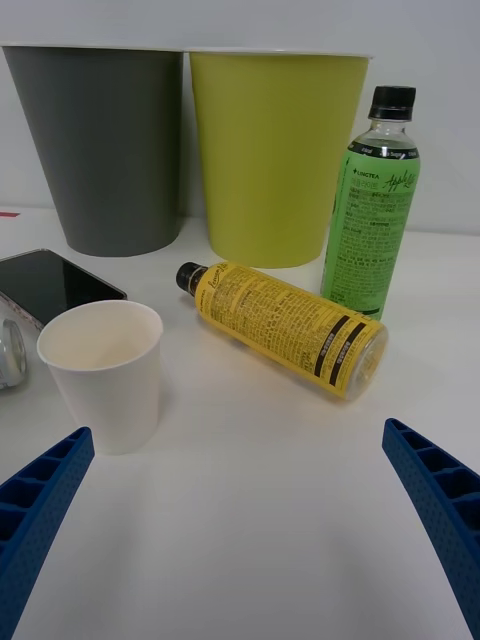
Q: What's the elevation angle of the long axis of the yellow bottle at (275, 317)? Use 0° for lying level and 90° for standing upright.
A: 0°
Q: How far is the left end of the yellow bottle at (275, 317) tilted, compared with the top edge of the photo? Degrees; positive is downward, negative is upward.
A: -26
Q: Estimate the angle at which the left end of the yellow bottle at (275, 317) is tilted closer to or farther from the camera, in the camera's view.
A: farther by 31°
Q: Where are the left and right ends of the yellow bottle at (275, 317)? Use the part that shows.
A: (179, 269) and (376, 367)
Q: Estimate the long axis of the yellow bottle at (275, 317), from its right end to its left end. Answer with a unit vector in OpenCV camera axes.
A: x=-0.74, y=-0.39, z=0.55
